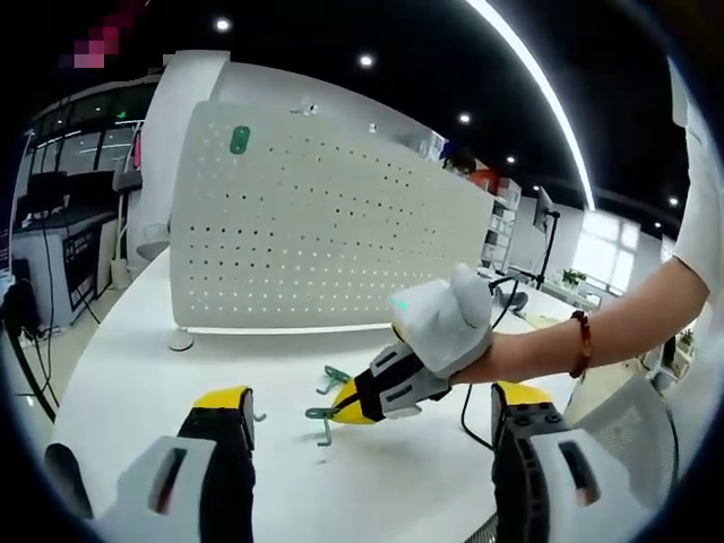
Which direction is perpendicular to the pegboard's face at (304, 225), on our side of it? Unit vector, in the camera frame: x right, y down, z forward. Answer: [0.46, 0.33, -0.82]
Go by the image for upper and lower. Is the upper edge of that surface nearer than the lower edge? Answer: Yes
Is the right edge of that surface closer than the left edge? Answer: No
